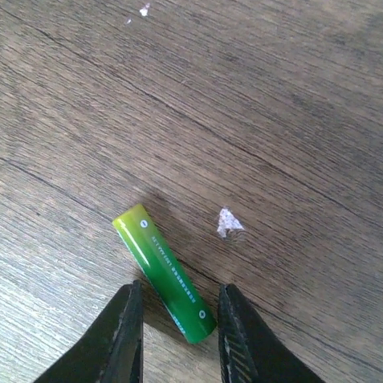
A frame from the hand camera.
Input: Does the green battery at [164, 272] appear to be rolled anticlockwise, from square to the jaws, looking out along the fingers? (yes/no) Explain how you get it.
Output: Ends: upper [127, 210]; lower [204, 339]
Axis, lower to upper (right, down, forward): [-0.52, -0.86, 0.00]
Fingers: [0.00, -0.43, 0.90]
Result: yes
